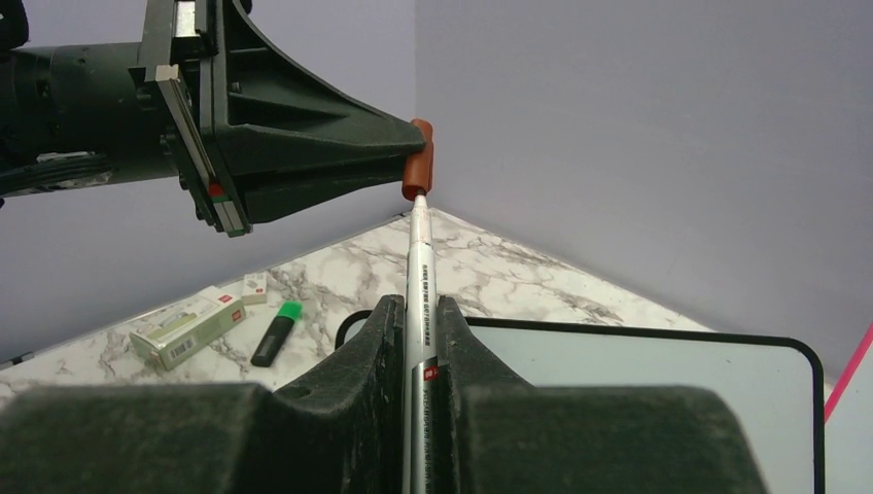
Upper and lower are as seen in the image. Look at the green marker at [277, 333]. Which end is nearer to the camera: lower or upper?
the lower end

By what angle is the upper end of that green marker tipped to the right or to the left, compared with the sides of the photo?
30 degrees to the right

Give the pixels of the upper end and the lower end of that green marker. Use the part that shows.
[295, 300] and [258, 367]

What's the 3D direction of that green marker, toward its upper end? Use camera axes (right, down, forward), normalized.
x=0.10, y=-0.53, z=0.84

